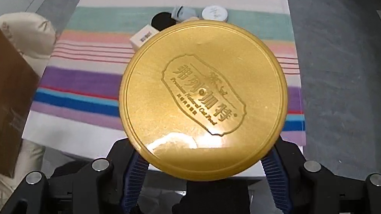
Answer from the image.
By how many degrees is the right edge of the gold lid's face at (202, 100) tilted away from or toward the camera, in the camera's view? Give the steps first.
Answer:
Normal (right, down, forward): [-0.08, -0.21, -0.97]
Result: 2° toward.
